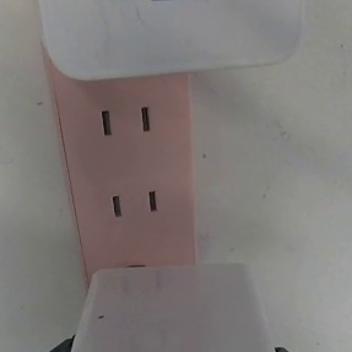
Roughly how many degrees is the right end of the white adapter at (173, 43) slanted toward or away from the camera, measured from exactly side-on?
15° away
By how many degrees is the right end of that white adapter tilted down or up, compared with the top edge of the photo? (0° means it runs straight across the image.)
4° up
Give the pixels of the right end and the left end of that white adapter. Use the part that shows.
(301, 34) and (45, 52)
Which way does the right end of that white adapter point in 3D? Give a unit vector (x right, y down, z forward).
x=0.96, y=-0.13, z=0.23
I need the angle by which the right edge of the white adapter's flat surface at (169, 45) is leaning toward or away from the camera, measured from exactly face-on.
14° away
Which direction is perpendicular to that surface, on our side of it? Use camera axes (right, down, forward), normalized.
x=0.26, y=0.26, z=-0.93
